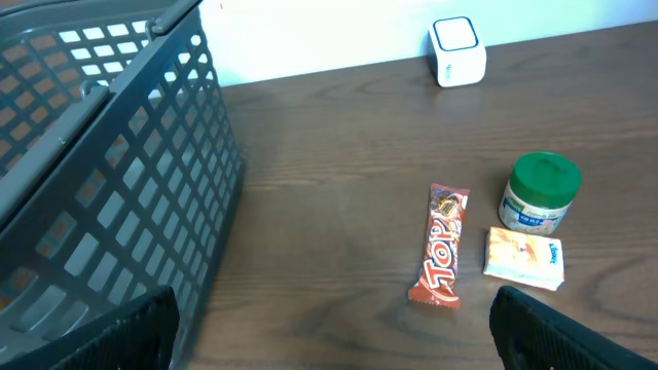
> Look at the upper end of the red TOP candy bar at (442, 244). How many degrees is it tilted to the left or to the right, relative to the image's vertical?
7° right
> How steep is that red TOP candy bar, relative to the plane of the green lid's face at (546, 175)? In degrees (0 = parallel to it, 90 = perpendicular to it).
1°
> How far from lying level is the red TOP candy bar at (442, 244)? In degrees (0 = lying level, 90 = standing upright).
2°
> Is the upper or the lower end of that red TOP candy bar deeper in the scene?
upper
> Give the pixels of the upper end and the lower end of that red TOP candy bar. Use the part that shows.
(449, 186) and (434, 305)
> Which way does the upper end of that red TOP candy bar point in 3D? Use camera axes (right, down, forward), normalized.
[0.30, -0.76, 0.58]
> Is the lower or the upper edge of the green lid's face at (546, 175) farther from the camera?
upper
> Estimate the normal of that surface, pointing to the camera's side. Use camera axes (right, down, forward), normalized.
[-0.20, -0.63, -0.75]
